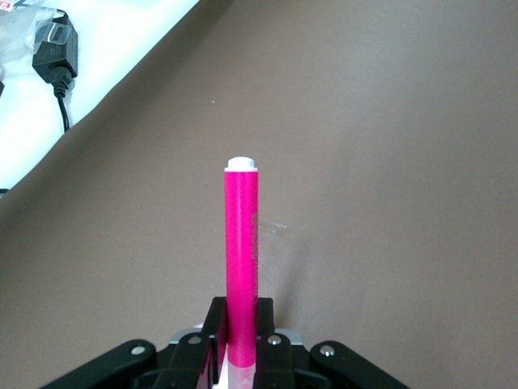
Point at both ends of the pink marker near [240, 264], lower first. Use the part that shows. [243, 388] and [239, 156]
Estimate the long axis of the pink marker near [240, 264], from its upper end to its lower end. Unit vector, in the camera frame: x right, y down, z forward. [0.01, 0.99, 0.17]
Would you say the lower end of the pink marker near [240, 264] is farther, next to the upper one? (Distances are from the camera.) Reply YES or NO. YES
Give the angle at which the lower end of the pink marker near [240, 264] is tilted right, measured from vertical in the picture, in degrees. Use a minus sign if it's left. 1
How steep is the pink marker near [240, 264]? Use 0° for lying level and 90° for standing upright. 39°.
